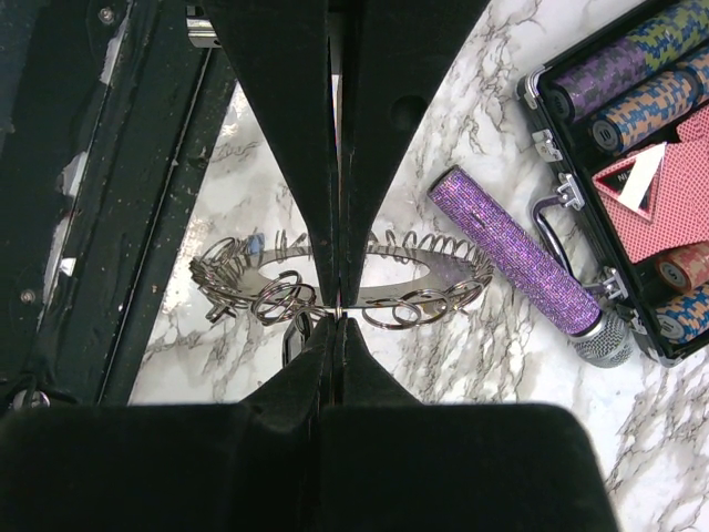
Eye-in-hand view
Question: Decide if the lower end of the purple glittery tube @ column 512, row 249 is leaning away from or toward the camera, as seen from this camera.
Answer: Away from the camera

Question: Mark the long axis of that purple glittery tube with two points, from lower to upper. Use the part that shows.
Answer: column 589, row 329 and column 441, row 176

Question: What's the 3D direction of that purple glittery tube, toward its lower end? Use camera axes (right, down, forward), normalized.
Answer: x=0.72, y=0.68, z=0.14

